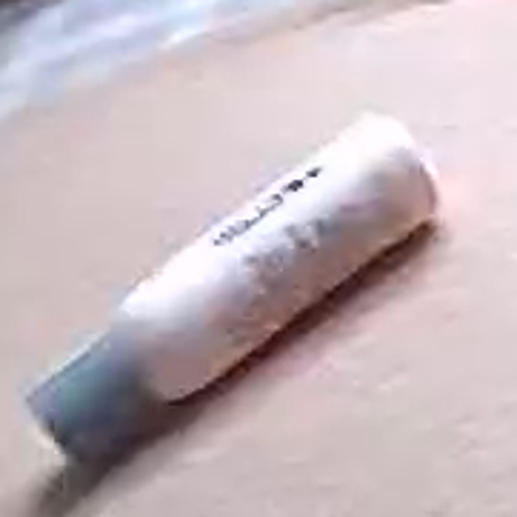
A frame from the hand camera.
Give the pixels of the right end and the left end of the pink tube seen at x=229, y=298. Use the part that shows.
x=424, y=156 and x=44, y=451
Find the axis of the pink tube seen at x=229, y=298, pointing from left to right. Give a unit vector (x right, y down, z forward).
[0.80, -0.59, 0.10]
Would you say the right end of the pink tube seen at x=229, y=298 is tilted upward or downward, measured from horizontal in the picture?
Upward
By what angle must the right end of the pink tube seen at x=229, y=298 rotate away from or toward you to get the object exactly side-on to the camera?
Turn it 5° toward me
